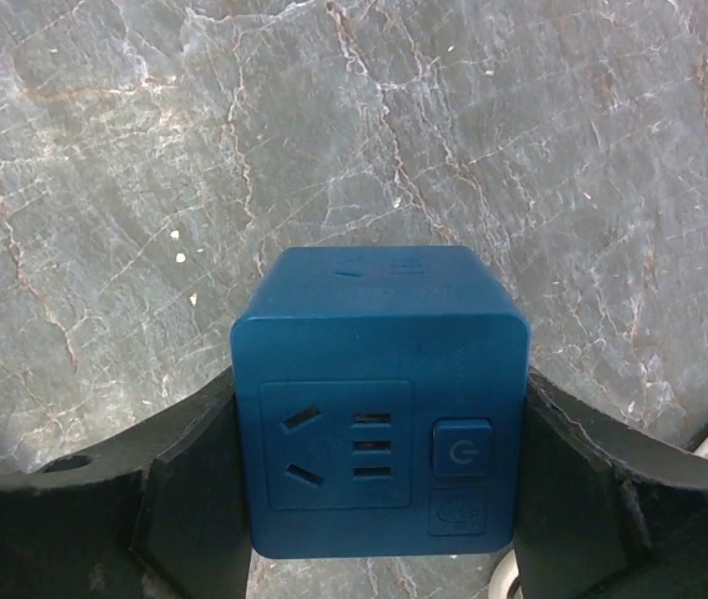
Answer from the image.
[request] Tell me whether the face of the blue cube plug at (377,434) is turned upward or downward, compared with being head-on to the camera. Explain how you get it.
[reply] Normal (right, down, forward): [-0.03, 0.28, -0.96]
Result: down
